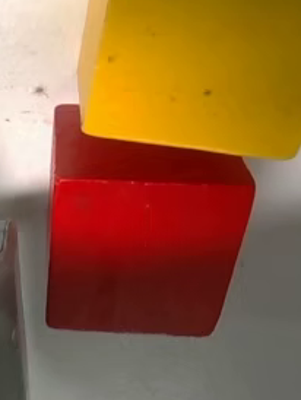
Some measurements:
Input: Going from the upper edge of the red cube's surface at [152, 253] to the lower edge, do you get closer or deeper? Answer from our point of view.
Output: Deeper.
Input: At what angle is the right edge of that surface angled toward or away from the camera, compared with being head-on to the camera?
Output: Away by 9°.
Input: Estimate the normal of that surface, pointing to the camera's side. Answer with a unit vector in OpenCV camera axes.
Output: x=0.14, y=0.46, z=-0.88
